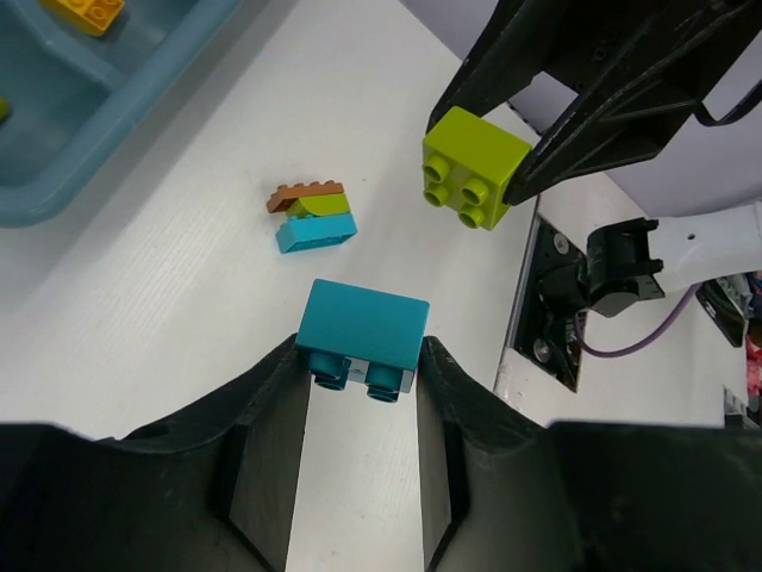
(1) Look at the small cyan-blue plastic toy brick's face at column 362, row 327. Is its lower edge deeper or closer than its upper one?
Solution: Closer.
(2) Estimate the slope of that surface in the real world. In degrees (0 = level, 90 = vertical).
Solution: 37 degrees.
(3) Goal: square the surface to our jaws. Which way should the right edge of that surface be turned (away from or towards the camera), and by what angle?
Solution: Turn it 4 degrees away from the camera.
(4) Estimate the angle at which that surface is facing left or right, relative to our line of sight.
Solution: 6 degrees left.
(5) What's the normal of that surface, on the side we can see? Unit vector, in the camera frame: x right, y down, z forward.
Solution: x=-0.06, y=-0.35, z=-0.93
